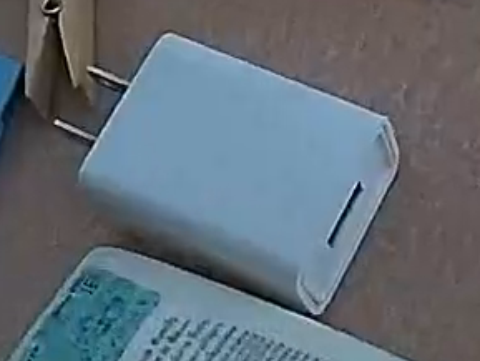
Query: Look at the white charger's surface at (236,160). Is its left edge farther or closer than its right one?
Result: farther
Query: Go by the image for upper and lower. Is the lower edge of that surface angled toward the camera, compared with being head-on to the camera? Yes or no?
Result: yes
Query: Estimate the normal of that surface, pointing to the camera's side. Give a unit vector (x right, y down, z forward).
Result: [-0.26, -0.35, -0.90]
